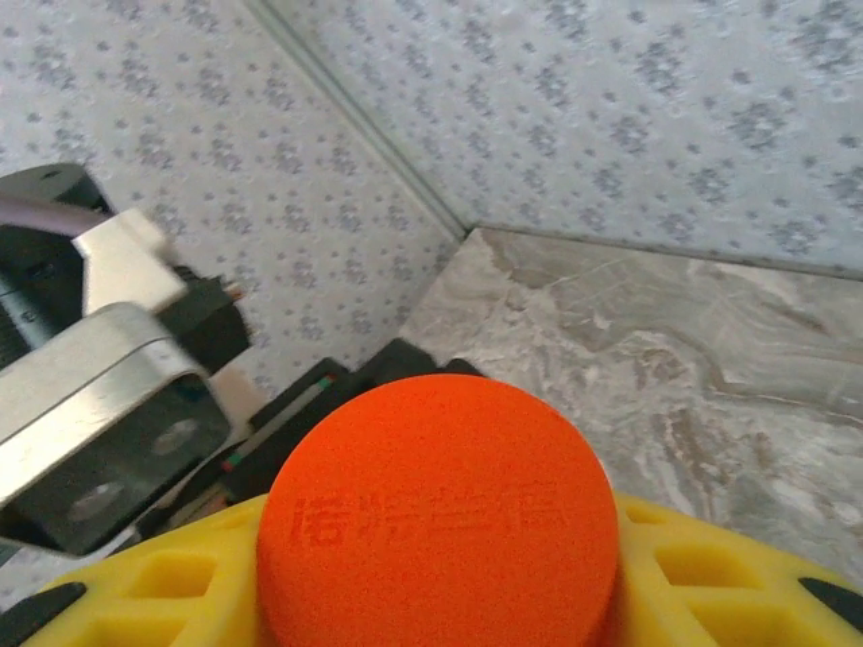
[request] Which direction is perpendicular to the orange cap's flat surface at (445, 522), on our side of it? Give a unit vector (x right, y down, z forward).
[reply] [-0.08, -0.63, -0.77]
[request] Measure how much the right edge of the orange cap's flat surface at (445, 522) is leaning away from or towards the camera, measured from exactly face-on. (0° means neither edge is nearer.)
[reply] 4° towards
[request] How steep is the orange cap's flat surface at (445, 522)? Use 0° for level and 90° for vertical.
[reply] 33°
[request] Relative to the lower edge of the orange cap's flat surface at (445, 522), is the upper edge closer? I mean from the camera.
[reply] No
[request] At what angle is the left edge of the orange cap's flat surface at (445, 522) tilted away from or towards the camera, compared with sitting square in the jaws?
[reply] 4° away
